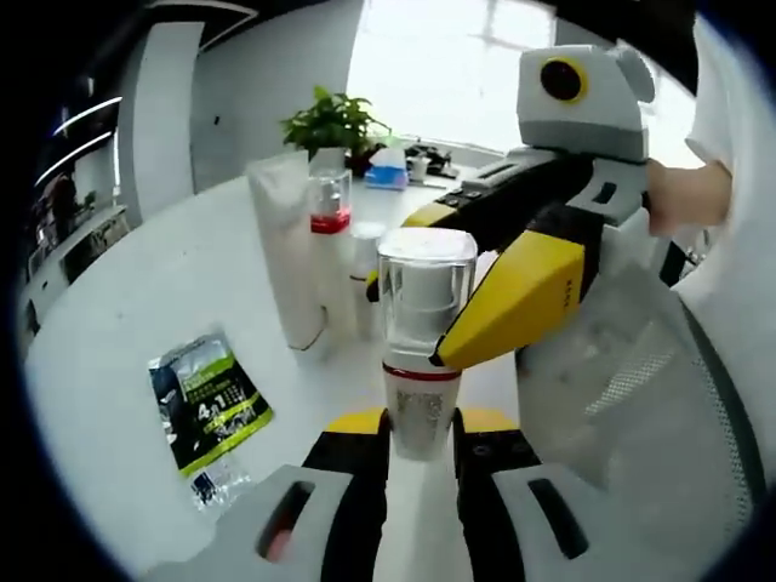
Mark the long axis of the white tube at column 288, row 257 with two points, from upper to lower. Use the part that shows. column 278, row 155 and column 310, row 358
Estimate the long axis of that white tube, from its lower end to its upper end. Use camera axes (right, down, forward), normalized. x=0.04, y=-0.82, z=-0.57
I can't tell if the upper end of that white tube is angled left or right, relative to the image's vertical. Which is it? Left.
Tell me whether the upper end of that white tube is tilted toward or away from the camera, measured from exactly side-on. Toward.
